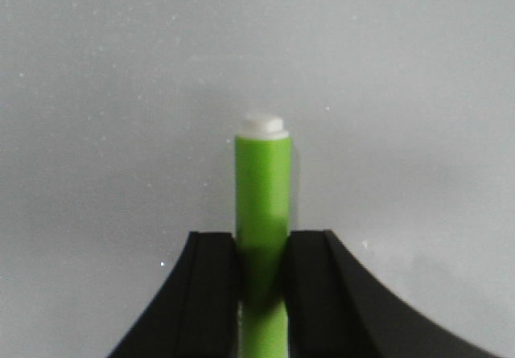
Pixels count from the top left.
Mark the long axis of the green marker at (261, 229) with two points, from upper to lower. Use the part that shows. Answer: (261, 115) and (262, 357)
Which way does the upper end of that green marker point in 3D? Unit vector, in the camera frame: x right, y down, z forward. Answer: x=0.00, y=-0.94, z=-0.34
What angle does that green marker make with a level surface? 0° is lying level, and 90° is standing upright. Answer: 5°.
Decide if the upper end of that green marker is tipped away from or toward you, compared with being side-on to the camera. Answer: Toward me.
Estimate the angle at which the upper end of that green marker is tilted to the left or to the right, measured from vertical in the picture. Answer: 0°.
